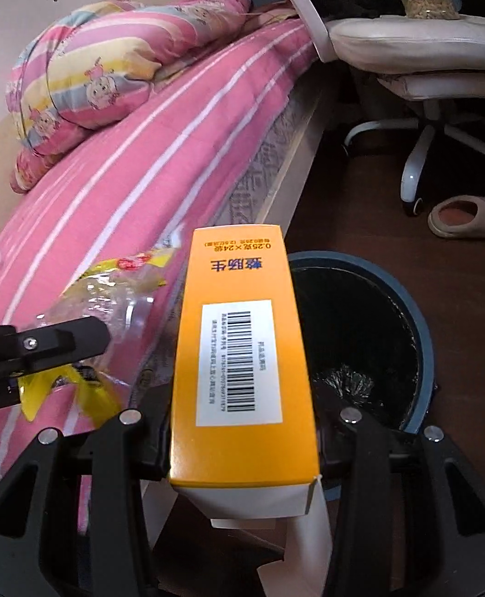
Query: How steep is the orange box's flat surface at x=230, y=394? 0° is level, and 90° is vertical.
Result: 24 deg.
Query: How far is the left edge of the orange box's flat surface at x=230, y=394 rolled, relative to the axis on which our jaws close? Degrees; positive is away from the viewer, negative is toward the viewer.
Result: 6
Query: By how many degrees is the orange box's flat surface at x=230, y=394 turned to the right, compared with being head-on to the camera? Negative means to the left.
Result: -7
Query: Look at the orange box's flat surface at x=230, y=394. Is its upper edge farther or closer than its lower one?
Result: Farther.
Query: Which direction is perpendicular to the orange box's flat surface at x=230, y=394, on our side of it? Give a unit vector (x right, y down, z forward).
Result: (-0.08, -0.68, -0.73)
